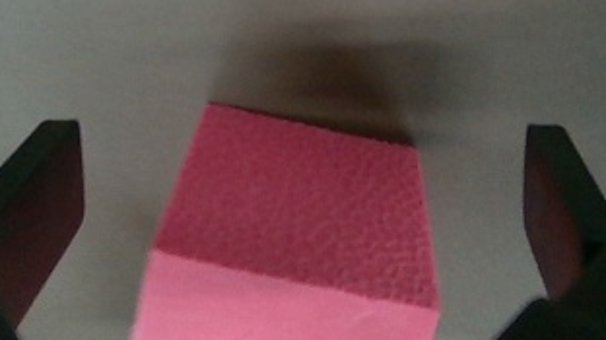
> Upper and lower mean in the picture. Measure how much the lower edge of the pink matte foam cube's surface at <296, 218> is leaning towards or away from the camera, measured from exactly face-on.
towards by 51 degrees
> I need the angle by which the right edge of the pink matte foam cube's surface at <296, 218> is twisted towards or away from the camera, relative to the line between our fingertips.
away by 13 degrees
